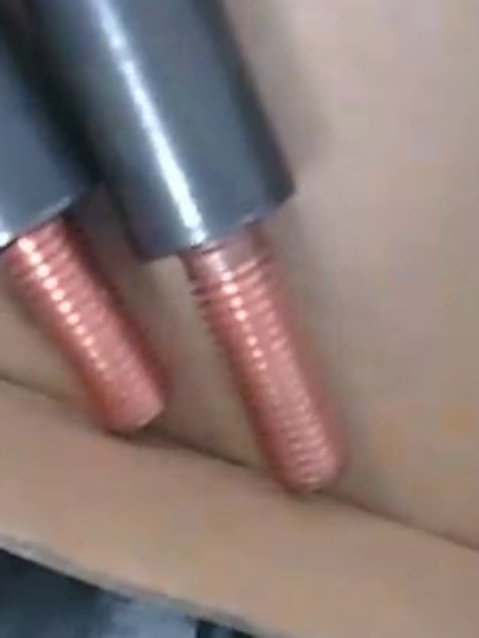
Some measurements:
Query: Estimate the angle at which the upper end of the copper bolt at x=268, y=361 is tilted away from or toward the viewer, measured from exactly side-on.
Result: 19 degrees toward
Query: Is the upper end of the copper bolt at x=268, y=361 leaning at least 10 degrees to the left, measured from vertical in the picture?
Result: yes
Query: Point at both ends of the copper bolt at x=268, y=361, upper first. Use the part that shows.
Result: x=217, y=237 and x=321, y=488
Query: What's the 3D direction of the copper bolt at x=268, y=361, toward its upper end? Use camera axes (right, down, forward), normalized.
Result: x=-0.37, y=-0.89, z=-0.27
